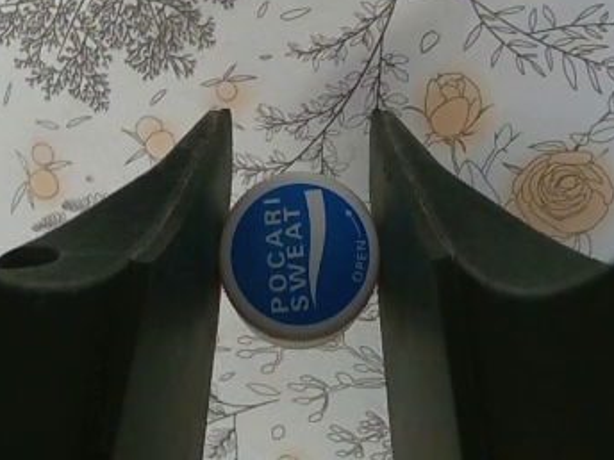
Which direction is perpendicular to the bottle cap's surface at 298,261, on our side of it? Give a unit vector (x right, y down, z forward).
[0.04, 0.02, -1.00]
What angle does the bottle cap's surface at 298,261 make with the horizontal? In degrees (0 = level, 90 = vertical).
31 deg.
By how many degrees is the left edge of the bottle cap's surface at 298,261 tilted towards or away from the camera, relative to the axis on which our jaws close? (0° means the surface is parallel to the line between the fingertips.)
3 deg towards the camera.
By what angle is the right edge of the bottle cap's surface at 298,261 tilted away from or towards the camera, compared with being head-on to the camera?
2 deg away from the camera.
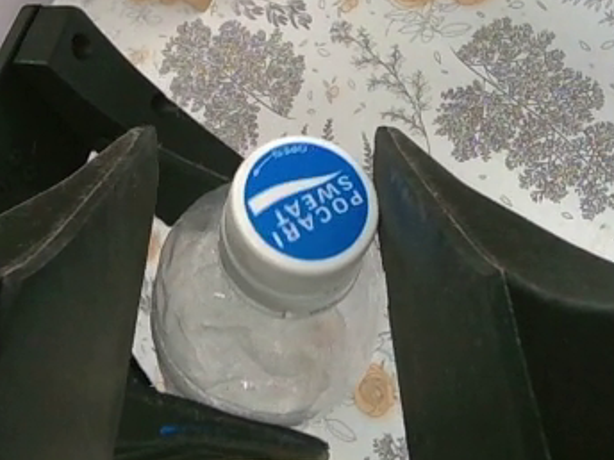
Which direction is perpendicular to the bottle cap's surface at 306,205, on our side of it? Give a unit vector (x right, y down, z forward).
[0.14, -0.34, -0.93]
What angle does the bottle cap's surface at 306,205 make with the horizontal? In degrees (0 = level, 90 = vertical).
43 deg.
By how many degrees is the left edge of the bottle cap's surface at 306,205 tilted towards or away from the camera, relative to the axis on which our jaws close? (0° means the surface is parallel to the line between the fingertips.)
6 deg towards the camera.
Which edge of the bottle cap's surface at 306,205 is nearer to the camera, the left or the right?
The left edge.
